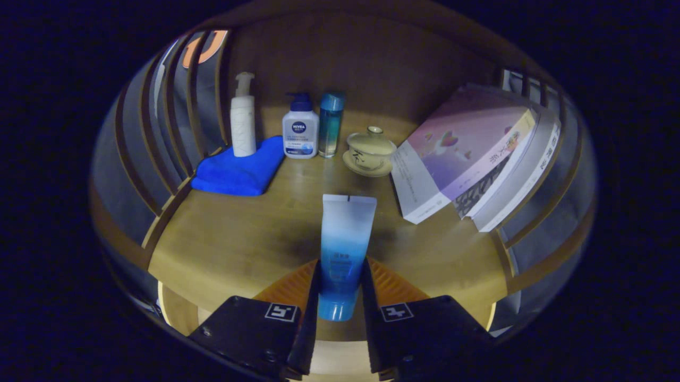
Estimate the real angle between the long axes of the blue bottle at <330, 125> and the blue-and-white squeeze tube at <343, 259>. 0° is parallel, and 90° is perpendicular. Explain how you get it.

Ends: lower <327, 157>; upper <333, 93>
Axis, upper to lower (right, down, forward): [-0.09, 0.69, 0.72]
Other ends: upper <350, 195>; lower <335, 321>
Other axis, lower to upper: [0.09, -1.00, 0.03]
Result: 47°

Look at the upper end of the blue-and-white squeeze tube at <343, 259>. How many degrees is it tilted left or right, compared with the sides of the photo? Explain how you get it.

Ends: upper <350, 195>; lower <335, 321>
Result: right by 7°

